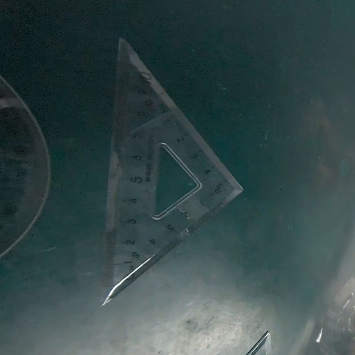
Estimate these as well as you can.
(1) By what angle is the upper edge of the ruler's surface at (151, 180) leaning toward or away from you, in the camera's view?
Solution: Toward me by 4 degrees
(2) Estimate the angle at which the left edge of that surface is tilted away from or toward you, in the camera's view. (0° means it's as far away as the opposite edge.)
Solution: Toward me by 8 degrees
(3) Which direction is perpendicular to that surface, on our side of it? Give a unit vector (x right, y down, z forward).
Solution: [0.19, 0.06, -0.98]
